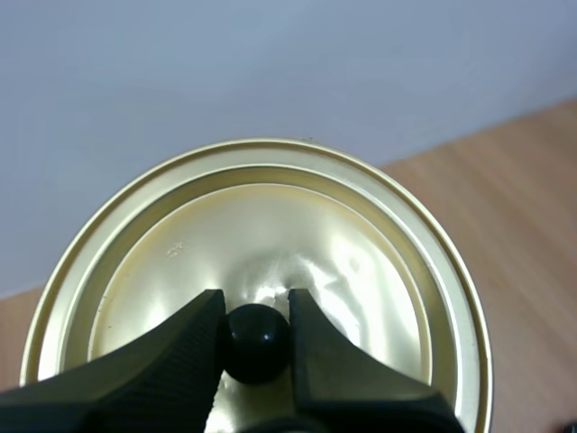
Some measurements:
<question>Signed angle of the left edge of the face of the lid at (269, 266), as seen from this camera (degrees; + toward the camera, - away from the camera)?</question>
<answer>-4</answer>
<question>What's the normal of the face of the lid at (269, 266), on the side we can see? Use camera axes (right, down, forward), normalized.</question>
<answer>x=-0.01, y=-0.27, z=-0.96</answer>
